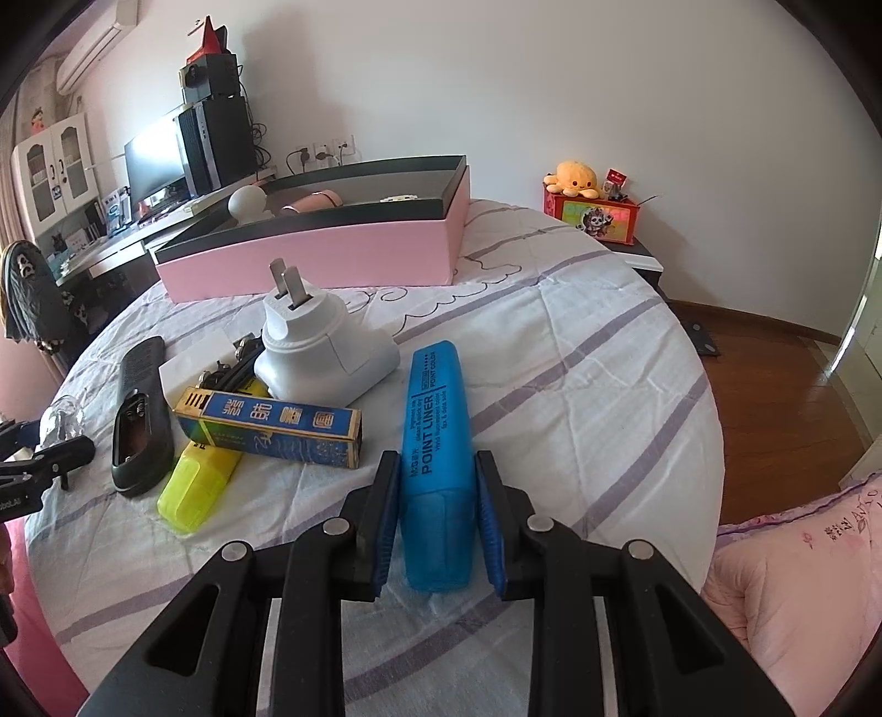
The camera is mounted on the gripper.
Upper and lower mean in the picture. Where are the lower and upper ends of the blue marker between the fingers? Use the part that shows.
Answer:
438,591 and 435,341
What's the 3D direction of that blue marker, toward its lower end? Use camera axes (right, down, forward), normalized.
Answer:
[0.02, 0.63, -0.78]
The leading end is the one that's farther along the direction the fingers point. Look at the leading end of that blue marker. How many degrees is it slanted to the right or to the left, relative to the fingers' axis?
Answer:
0 degrees
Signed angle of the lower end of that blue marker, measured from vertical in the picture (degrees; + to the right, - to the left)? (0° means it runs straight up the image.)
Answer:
1
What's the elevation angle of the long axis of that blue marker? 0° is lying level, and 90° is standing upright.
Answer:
1 degree
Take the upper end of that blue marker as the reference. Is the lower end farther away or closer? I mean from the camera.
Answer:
closer
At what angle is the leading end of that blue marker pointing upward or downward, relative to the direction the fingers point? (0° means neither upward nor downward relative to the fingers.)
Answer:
upward by 27 degrees
